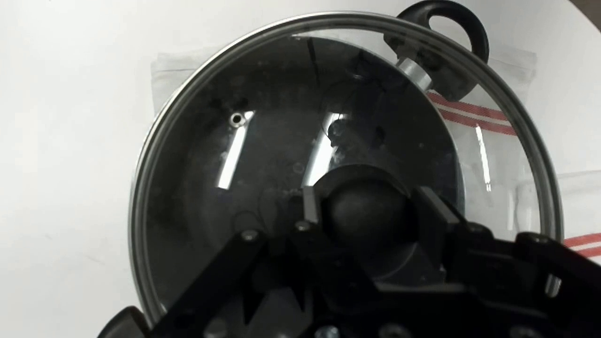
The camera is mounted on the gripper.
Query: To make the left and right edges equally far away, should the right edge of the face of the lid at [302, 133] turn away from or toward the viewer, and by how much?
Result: turn it toward the viewer by 4°
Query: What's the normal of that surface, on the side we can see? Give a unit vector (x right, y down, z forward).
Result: x=0.07, y=-0.05, z=-1.00
